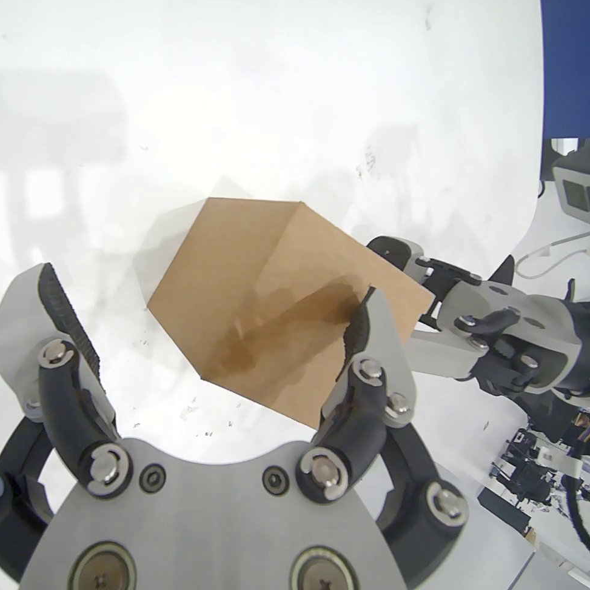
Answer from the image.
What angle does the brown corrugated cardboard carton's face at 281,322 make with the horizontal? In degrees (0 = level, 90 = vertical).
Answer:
20°
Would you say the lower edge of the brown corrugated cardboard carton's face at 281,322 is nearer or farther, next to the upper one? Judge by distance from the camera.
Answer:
farther
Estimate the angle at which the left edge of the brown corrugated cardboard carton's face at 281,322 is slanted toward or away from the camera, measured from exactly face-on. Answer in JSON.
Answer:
{"direction": "toward", "degrees": 23}
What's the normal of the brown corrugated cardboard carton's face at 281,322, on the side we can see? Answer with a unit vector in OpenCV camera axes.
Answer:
x=0.41, y=0.23, z=-0.88
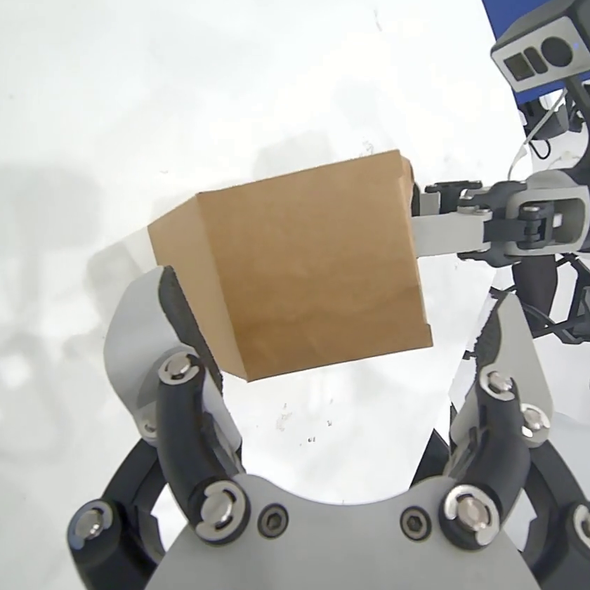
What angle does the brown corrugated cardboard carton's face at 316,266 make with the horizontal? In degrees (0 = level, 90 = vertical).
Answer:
43°
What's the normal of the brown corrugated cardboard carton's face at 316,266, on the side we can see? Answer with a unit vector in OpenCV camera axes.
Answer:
x=-0.10, y=0.22, z=-0.97
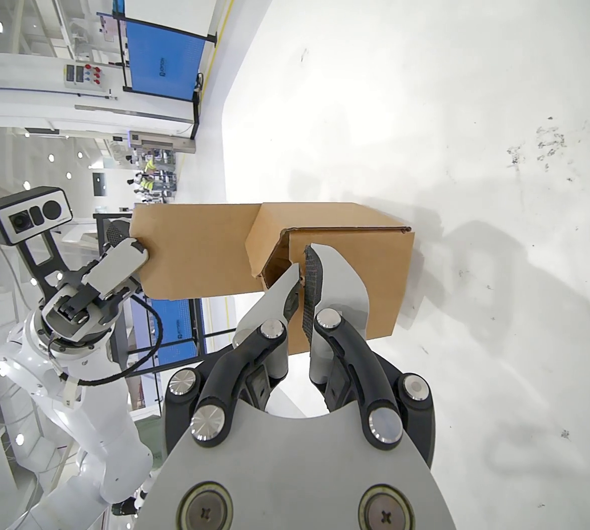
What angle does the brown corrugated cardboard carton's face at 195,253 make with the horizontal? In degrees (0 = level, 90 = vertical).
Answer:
68°
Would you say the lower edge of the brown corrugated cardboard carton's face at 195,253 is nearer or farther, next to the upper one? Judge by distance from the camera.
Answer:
farther
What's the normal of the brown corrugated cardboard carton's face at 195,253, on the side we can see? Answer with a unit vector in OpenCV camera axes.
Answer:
x=0.11, y=0.37, z=-0.92
